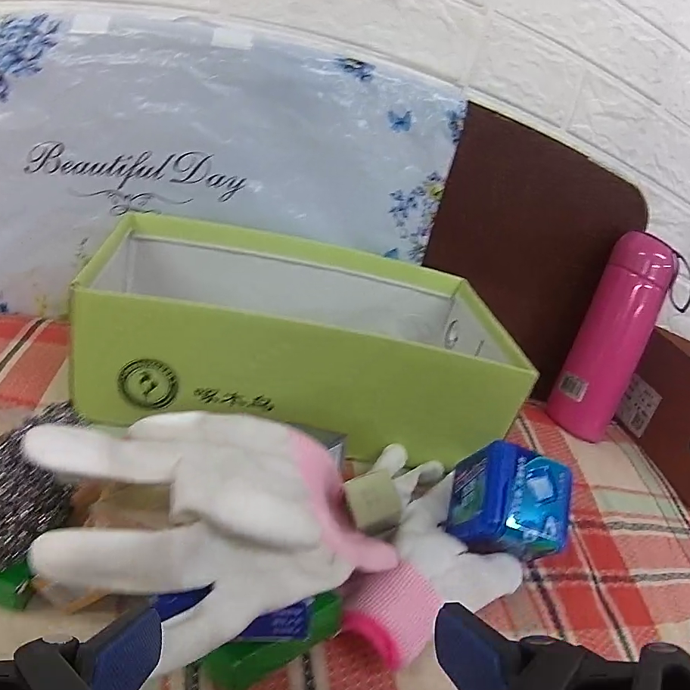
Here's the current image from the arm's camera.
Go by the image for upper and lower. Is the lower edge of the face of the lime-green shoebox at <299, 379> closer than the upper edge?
No.

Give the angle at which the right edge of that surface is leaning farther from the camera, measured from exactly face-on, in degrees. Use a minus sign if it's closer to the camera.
4

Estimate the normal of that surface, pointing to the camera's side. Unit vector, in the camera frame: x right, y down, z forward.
[0.12, 0.49, -0.87]

